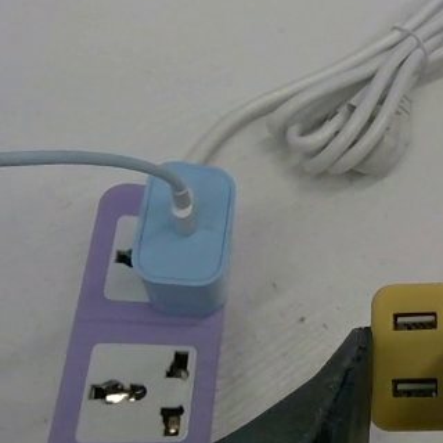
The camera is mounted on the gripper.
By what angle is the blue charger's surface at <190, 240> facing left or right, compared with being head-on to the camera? 4° left
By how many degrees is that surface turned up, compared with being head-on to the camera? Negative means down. 20
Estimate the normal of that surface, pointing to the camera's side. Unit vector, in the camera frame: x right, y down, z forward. [-0.02, -0.37, -0.93]
